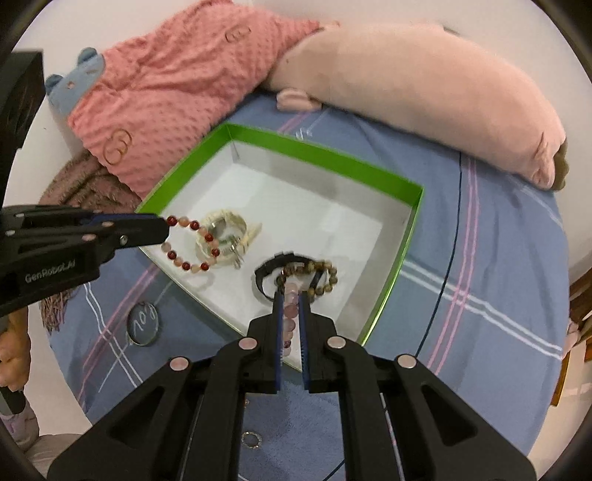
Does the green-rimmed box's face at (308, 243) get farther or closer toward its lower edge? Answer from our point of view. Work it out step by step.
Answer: Normal (right, down, forward): x=-0.08, y=-0.47, z=-0.88
Result: closer
